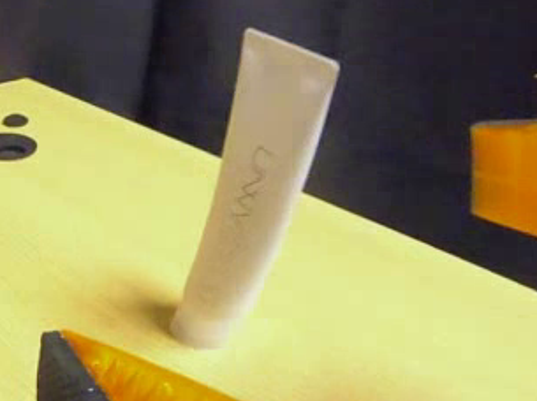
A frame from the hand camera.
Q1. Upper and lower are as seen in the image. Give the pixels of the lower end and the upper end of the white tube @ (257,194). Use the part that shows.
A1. (198,349) and (290,33)

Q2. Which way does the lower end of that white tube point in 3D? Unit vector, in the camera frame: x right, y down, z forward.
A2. x=-0.23, y=0.87, z=0.43

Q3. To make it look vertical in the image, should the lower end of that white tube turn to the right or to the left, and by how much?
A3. turn it right by 16°

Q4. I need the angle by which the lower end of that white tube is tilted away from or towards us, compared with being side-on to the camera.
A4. away by 28°

